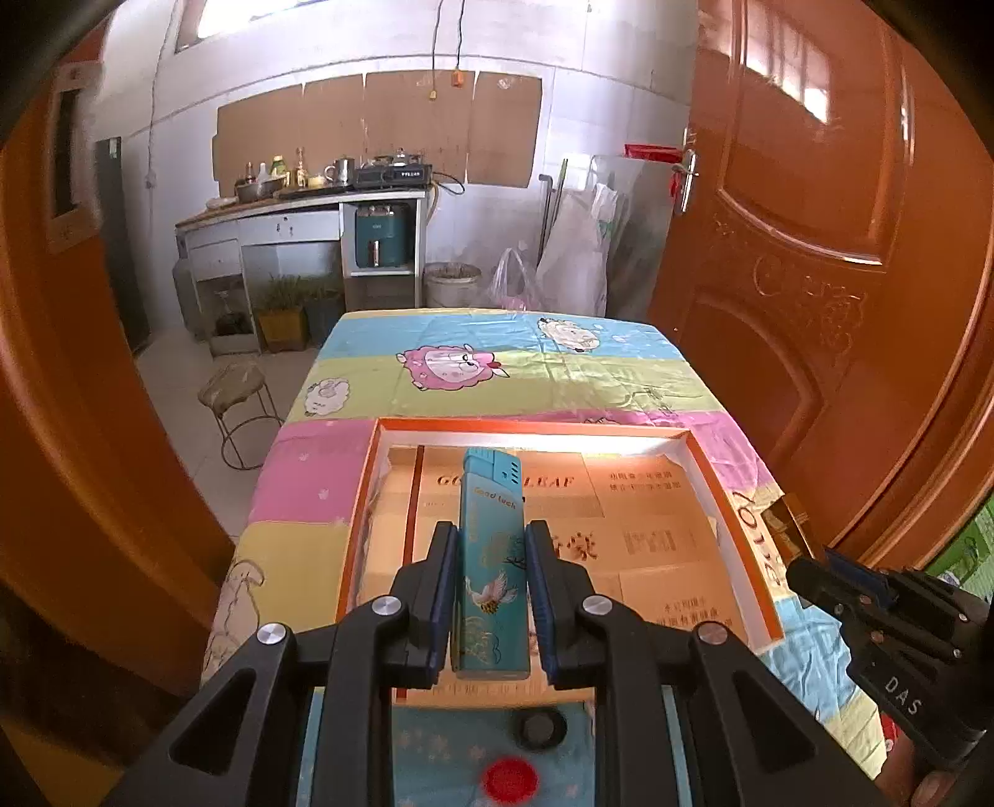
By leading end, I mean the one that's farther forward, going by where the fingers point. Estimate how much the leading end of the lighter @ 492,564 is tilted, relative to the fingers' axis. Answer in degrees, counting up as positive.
33
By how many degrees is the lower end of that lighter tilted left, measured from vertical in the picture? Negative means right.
0
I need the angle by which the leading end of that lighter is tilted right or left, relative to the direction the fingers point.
0 degrees
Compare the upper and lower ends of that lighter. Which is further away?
The upper end
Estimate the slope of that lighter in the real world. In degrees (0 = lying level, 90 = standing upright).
7 degrees
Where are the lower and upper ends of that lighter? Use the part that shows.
492,679 and 492,448
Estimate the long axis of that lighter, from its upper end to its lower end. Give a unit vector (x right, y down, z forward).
x=0.01, y=0.69, z=-0.72
